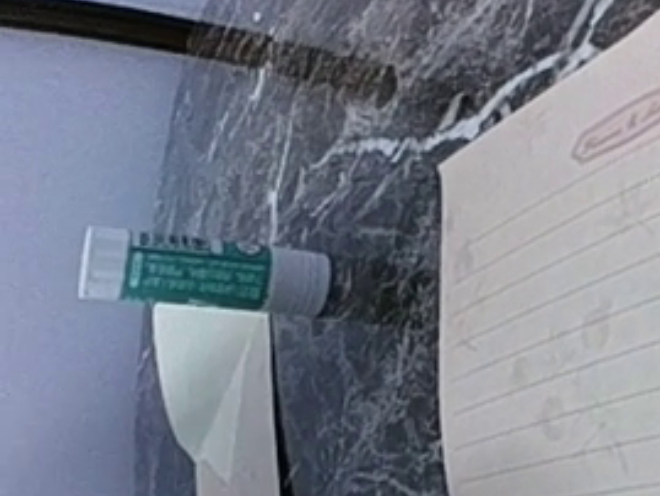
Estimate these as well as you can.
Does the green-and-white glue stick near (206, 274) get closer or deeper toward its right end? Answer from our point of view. deeper
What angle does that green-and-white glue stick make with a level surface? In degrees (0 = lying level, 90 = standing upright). 90°
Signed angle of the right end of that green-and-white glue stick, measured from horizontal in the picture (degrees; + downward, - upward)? 6
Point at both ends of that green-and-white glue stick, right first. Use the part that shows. (329, 288) and (81, 263)
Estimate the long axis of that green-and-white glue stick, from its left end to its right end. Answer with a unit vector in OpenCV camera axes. (0.93, 0.17, 0.31)
